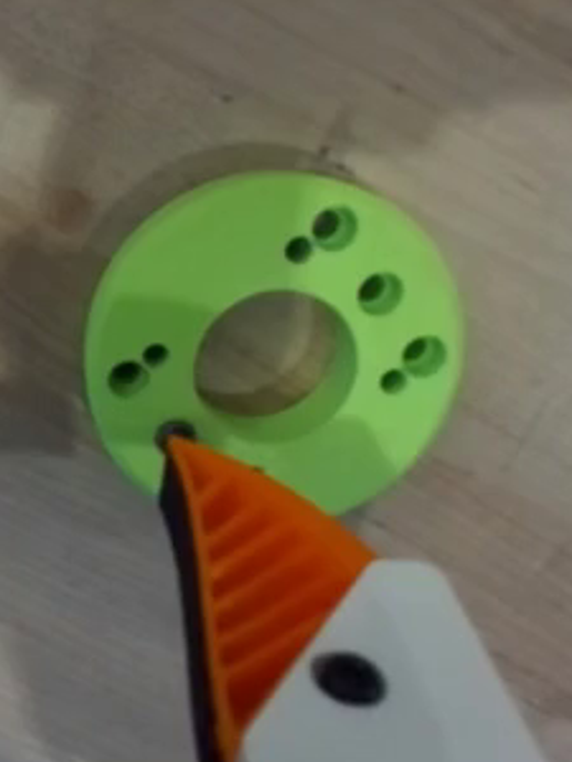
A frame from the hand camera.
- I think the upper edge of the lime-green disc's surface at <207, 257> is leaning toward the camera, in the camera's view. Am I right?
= Yes.
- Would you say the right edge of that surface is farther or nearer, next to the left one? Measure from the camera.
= Farther.
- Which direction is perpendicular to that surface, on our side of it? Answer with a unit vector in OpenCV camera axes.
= (0.23, 0.31, -0.92)
